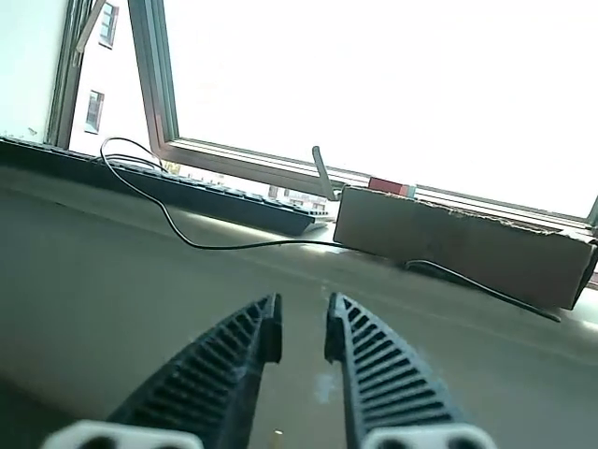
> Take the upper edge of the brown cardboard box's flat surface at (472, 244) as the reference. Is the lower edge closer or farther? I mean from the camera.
Farther.
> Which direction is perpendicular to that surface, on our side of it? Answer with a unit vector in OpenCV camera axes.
x=-0.47, y=0.17, z=-0.87
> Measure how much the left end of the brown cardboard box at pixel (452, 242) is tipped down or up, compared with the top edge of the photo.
15° up.
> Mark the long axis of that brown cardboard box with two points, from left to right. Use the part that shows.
(338, 210) and (590, 280)
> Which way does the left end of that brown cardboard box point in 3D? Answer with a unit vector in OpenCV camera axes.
x=-0.87, y=-0.26, z=0.42
